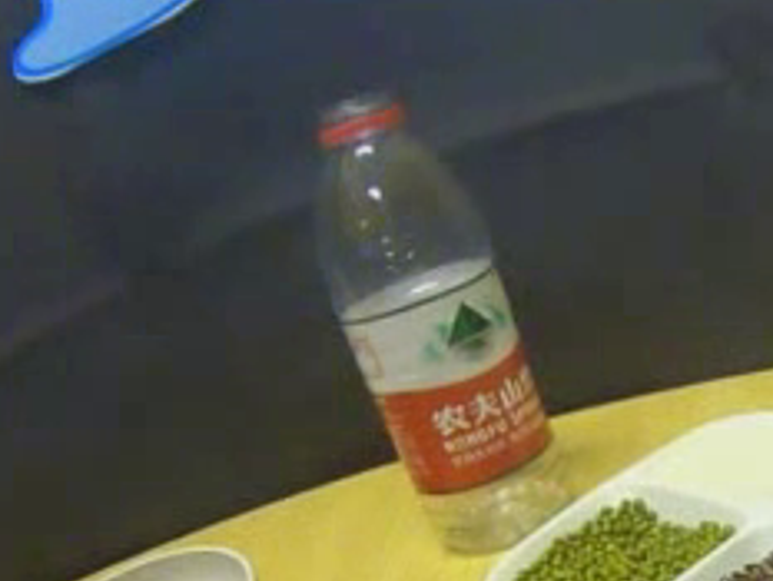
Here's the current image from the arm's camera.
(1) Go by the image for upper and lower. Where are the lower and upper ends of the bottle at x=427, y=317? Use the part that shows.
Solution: x=510, y=544 and x=359, y=96
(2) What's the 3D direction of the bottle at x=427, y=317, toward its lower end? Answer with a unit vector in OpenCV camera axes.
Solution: (0.32, 0.95, 0.04)
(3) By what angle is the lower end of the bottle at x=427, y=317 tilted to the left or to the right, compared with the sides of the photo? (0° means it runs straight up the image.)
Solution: 19 deg right.
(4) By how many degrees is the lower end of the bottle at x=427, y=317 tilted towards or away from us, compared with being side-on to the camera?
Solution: 5 deg away.
